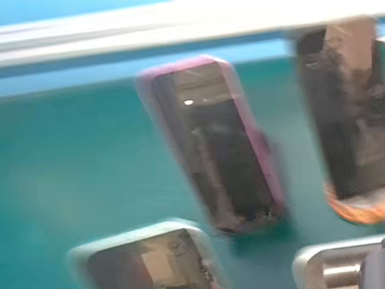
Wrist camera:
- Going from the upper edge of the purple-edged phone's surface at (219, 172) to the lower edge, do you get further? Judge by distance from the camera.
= Yes.
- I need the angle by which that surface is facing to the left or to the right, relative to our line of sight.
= To the left by 7 degrees.
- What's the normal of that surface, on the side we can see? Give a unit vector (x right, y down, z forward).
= (-0.15, 0.36, -0.92)
